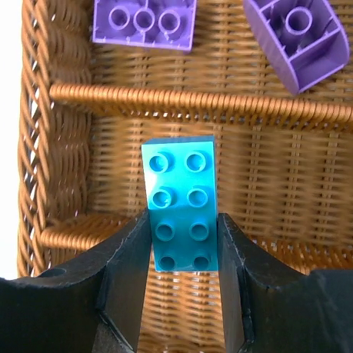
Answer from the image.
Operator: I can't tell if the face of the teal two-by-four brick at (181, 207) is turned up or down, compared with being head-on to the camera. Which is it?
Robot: down
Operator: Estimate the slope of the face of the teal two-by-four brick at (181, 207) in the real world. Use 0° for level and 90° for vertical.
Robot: 7 degrees
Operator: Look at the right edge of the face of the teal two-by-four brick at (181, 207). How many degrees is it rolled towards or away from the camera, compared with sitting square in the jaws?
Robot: 3 degrees towards
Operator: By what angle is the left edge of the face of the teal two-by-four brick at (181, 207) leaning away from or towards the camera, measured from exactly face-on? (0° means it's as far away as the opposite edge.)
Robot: 6 degrees away
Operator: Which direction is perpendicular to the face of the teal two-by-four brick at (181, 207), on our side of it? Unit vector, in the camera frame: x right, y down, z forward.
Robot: x=-0.12, y=0.18, z=-0.98
